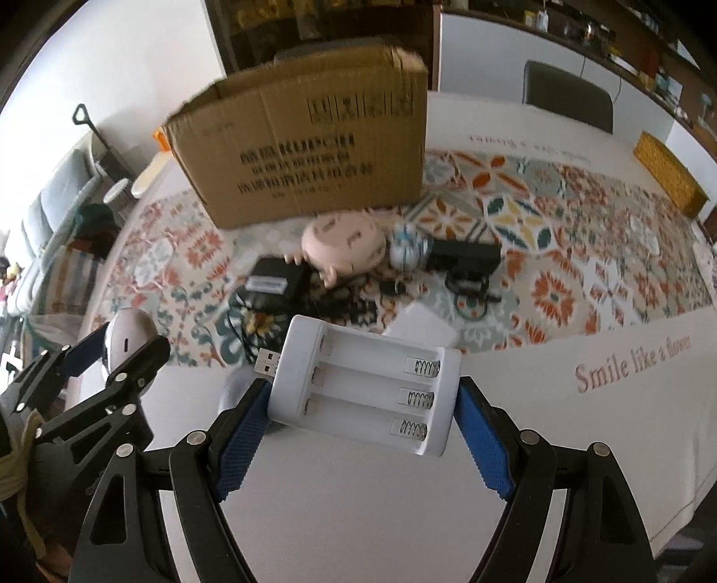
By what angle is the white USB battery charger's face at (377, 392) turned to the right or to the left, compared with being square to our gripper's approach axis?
1 degree to the left
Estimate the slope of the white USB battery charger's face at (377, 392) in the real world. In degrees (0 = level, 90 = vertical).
10 degrees
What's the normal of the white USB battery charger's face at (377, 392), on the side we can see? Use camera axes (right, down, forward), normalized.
[-0.02, -0.37, -0.93]
